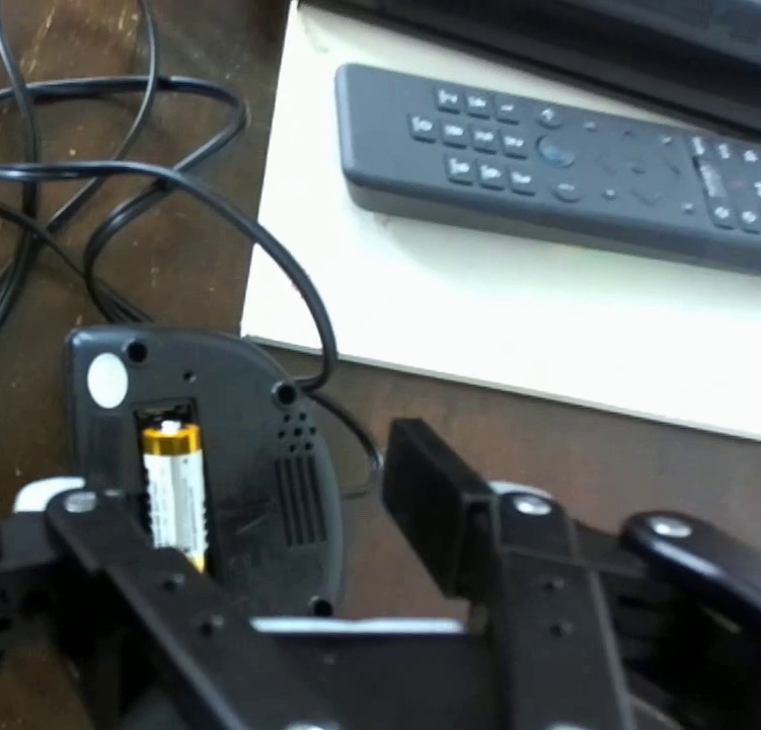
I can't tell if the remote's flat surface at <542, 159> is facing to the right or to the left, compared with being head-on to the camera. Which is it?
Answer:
right
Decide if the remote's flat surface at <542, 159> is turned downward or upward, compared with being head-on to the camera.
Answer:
up
